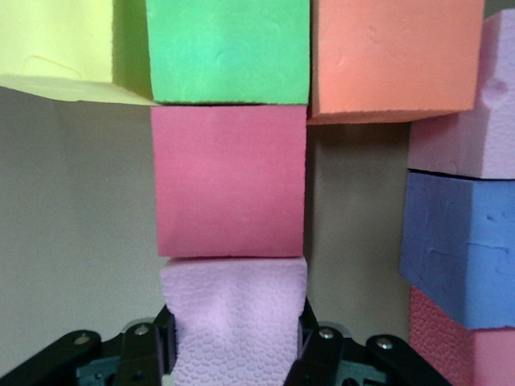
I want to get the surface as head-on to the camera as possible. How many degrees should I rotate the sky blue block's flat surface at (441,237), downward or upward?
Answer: turn it 3° up
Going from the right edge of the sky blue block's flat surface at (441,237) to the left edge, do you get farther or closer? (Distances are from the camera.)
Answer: farther
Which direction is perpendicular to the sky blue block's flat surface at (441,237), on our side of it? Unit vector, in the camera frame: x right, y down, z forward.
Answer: (-1.00, -0.01, 0.00)
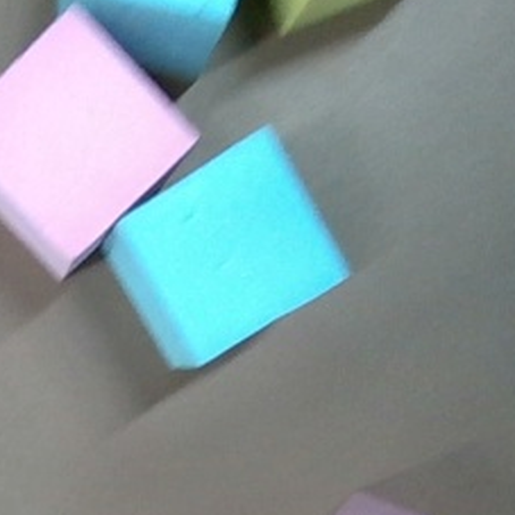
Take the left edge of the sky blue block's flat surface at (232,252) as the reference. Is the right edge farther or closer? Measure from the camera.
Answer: farther
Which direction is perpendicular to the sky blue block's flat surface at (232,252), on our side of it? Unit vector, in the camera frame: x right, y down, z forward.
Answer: (0.25, -0.11, -0.96)
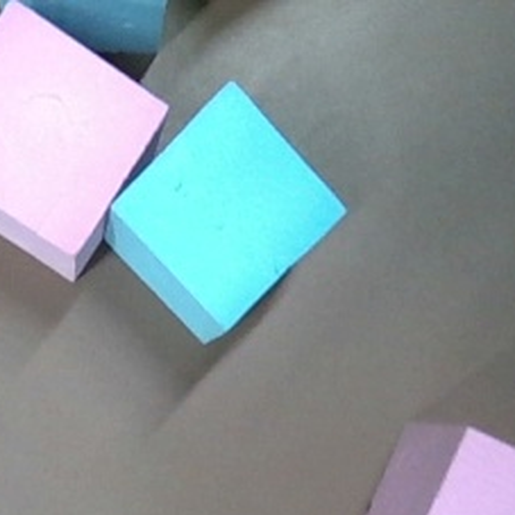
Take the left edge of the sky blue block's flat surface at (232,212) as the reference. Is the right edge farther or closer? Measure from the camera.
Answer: farther
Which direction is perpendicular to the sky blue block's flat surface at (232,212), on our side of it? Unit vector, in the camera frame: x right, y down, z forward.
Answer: (0.19, -0.16, -0.97)
